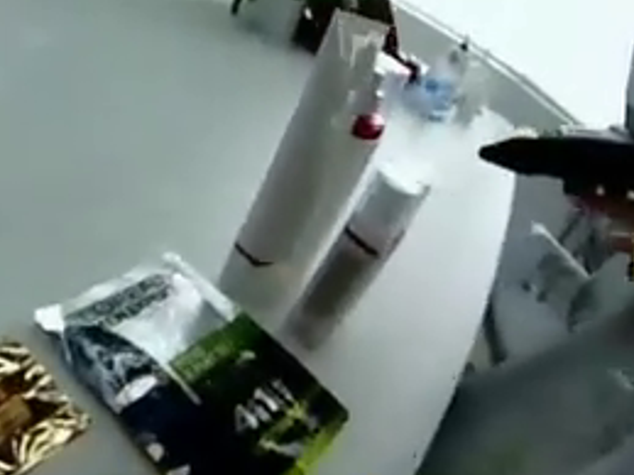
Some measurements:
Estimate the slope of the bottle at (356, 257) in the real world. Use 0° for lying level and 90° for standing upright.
87 degrees.
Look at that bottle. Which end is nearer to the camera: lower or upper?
Upper.
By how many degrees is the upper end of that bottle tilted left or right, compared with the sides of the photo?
33 degrees right.
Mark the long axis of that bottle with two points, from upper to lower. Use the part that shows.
(408, 170) and (298, 341)
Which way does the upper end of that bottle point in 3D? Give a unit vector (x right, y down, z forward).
(0.48, -0.77, -0.43)
